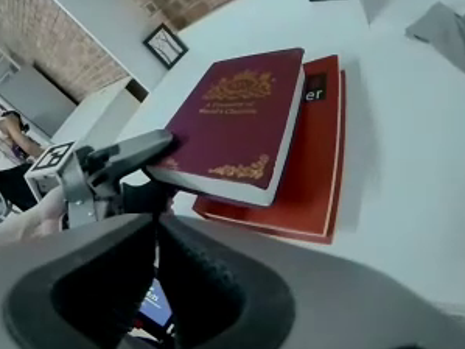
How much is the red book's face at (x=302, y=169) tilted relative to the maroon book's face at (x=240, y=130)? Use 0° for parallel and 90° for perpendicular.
15 degrees

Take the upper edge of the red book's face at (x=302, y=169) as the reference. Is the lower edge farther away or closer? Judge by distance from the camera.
closer

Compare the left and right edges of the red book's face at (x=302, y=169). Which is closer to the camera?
right

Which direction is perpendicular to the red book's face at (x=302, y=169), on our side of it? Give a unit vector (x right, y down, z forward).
x=-0.50, y=-0.47, z=-0.73

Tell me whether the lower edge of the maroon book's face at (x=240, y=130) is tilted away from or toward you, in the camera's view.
toward

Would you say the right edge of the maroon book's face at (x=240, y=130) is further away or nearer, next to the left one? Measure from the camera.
nearer

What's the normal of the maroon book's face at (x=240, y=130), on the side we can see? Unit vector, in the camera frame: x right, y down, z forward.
x=-0.26, y=-0.58, z=-0.77

